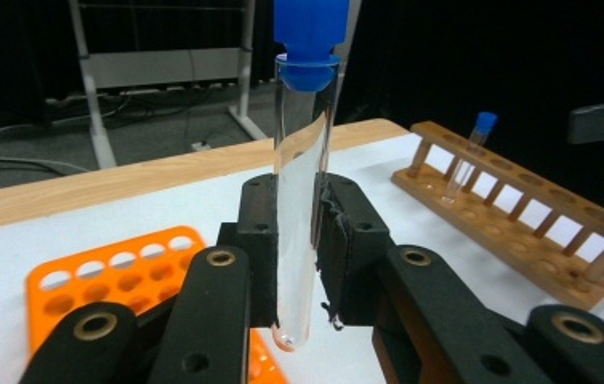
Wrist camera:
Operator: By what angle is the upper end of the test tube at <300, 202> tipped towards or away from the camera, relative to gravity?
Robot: Away by 6 degrees
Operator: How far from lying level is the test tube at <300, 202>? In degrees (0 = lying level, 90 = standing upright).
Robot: 81 degrees
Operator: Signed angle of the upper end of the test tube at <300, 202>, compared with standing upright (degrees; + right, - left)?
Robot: -7
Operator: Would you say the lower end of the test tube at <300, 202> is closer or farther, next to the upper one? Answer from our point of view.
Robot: Farther
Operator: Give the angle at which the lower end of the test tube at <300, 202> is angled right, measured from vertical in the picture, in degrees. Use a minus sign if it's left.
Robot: -4
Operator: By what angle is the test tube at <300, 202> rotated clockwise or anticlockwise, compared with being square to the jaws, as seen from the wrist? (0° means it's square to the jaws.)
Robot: 0 degrees
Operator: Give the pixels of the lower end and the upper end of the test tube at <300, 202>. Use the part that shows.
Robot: <290, 351> and <309, 55>
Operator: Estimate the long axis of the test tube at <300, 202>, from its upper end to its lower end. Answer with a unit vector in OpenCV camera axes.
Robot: (-0.06, 0.87, 0.50)
